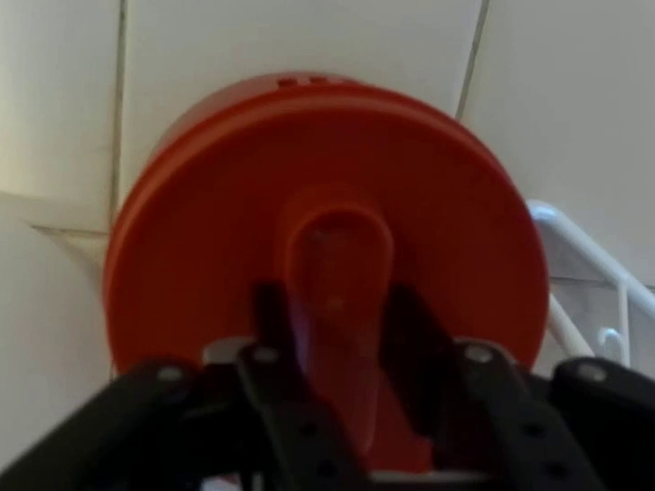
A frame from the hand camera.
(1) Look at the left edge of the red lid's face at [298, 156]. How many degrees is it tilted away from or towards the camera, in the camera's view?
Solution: 7 degrees towards the camera.
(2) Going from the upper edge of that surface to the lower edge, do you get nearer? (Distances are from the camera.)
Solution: No.
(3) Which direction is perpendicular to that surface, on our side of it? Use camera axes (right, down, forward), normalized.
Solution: x=0.16, y=0.39, z=-0.91
